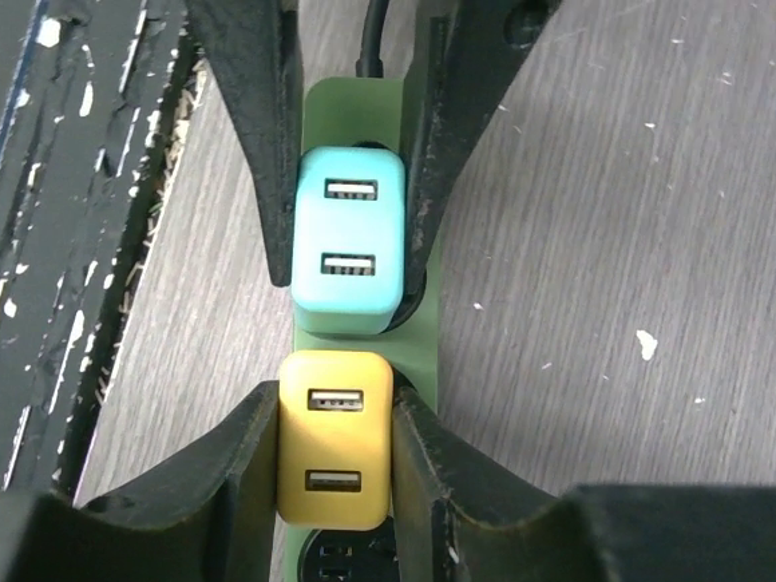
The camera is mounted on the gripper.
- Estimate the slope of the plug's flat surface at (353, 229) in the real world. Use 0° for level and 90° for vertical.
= 7°
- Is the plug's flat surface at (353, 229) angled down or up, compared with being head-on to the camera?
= up
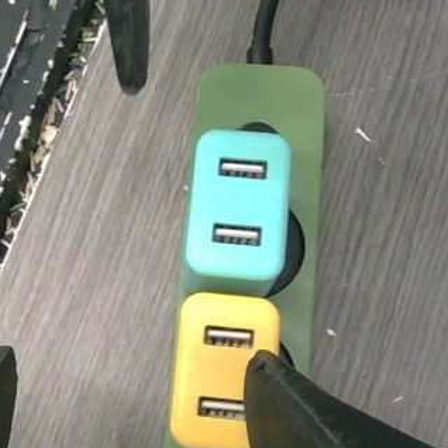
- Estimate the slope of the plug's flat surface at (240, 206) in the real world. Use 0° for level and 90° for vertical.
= 0°
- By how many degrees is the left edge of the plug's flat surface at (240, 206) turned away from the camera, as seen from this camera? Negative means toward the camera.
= -5
